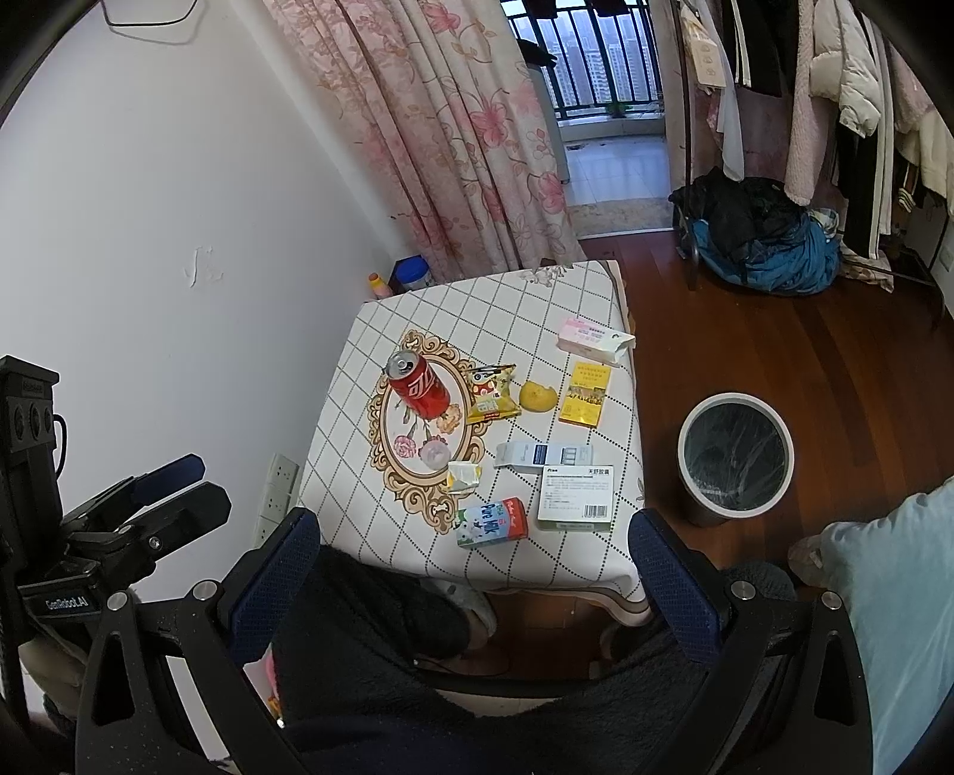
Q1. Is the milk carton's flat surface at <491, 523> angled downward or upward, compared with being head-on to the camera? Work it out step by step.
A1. Normal (right, down, forward): [-0.28, -0.54, -0.80]
Result: Upward

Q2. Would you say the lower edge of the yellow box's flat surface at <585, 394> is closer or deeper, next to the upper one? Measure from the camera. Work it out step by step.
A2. Normal (right, down, forward): [-0.30, -0.54, -0.79]
Result: Closer

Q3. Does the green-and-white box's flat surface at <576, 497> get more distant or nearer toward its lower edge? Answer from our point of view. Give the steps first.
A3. Normal (right, down, forward): [-0.32, -0.53, -0.79]
Result: Nearer

